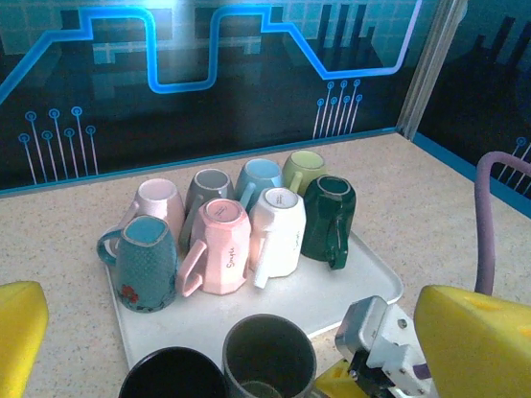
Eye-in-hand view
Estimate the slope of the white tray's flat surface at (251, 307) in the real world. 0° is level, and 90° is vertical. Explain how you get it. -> Normal (right, down, forward): (0.13, -0.78, -0.61)
Up: (0.13, -0.79, -0.60)
Result: 1 degree.
